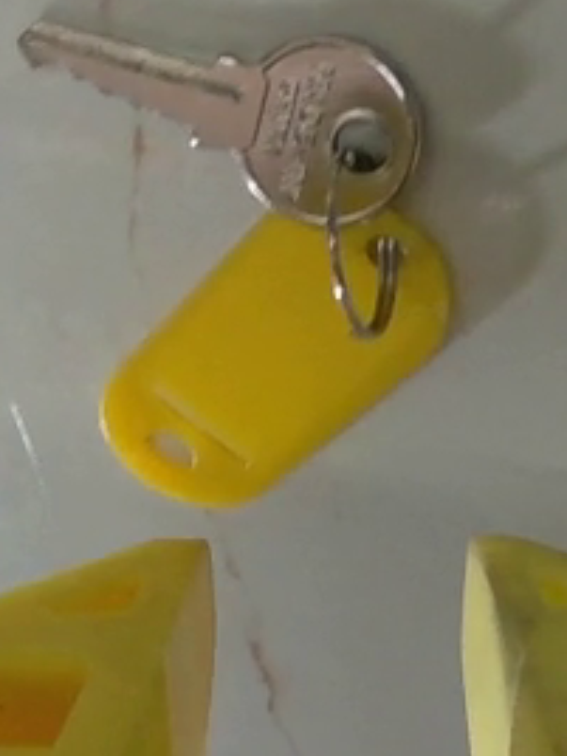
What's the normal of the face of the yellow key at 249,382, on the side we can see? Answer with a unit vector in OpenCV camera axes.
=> x=-0.30, y=0.59, z=-0.75
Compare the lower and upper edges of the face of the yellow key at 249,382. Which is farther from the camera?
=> the lower edge
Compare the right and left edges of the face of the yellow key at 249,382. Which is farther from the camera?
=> the left edge
